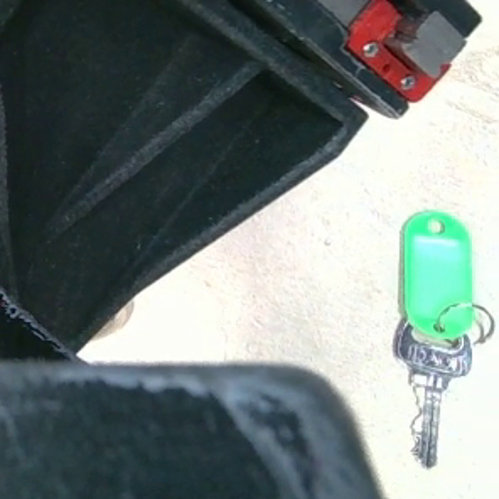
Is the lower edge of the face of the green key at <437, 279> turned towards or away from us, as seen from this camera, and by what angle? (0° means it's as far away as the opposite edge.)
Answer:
7 degrees towards us
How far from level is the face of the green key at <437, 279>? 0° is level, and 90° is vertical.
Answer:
2 degrees
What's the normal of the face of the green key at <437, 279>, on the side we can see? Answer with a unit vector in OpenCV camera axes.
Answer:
[0.07, -0.15, -0.99]
